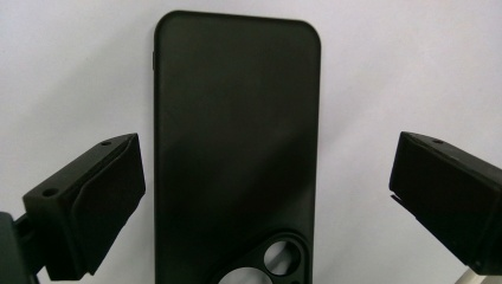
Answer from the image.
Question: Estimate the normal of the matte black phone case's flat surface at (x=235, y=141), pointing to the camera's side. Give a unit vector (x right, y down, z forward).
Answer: x=0.15, y=0.07, z=-0.99

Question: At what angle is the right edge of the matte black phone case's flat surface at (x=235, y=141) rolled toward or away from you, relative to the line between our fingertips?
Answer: 9 deg away from me

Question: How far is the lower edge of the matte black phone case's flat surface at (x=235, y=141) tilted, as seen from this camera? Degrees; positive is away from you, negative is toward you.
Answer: 4

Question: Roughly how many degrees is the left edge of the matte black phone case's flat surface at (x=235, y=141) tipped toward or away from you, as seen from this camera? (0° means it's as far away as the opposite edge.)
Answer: 5 deg toward me

